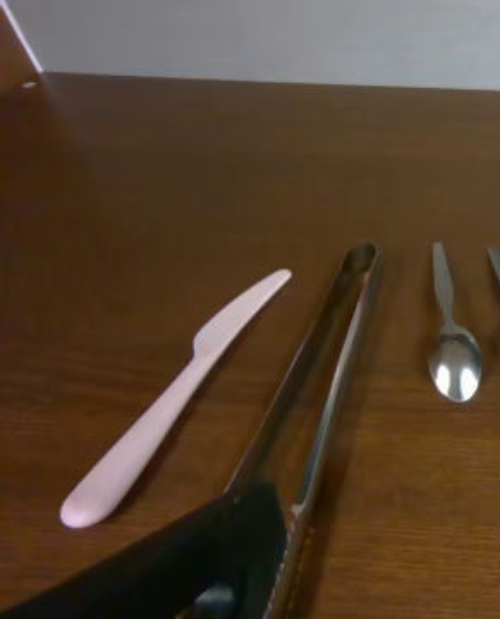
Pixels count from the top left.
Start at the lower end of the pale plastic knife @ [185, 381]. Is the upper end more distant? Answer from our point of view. yes
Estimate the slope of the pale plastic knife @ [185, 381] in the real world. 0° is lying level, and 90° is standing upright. 1 deg
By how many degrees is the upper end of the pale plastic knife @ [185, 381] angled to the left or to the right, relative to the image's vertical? 38 deg right
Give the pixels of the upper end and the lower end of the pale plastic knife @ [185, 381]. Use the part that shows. [276, 263] and [72, 527]
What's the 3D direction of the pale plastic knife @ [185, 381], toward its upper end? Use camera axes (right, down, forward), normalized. [0.44, -0.66, 0.60]
